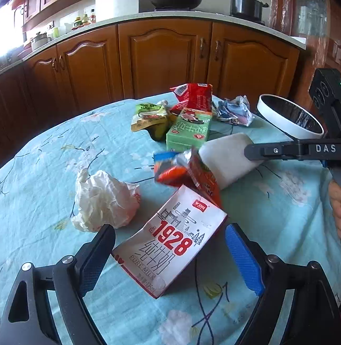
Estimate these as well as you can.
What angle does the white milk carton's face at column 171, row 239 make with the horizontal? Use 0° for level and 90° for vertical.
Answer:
10°
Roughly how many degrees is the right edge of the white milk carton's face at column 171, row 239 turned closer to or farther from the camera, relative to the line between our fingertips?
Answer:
9° closer to the camera
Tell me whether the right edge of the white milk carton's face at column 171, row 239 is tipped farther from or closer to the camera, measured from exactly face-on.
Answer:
closer to the camera
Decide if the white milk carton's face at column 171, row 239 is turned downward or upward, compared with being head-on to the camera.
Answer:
upward
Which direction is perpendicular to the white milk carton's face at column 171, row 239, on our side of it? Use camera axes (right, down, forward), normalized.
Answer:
(-0.15, -0.58, -0.80)
